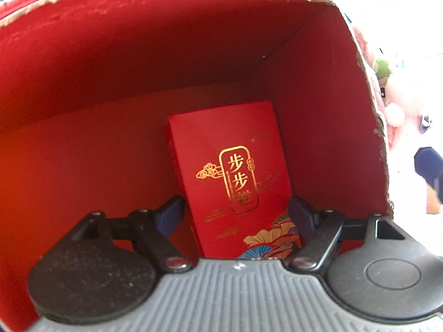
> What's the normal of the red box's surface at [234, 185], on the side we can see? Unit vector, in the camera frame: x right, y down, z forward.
(0.31, 0.00, -0.95)
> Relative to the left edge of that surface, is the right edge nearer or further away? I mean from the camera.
Further away
